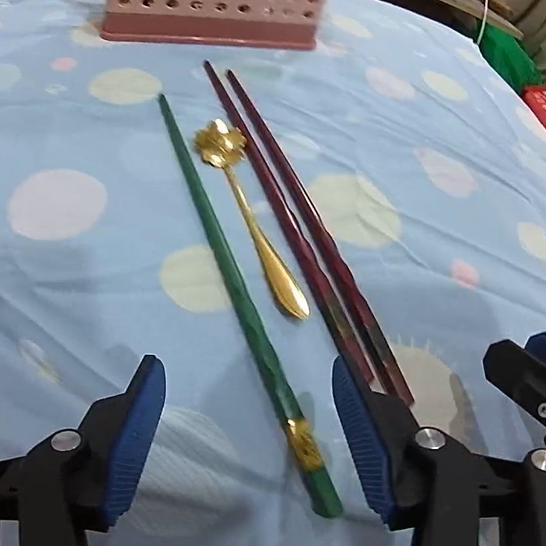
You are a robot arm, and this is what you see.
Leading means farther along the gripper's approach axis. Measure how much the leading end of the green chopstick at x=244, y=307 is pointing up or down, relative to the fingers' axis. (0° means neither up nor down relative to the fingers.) up by 42°
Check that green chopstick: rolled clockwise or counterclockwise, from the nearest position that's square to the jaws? counterclockwise
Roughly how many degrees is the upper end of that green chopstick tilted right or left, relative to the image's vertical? left by 22°
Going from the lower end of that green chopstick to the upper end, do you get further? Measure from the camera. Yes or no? yes
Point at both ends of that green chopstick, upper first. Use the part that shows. x=159, y=94 and x=334, y=517
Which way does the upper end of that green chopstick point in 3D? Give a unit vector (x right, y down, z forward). x=-0.38, y=-0.81, z=0.44
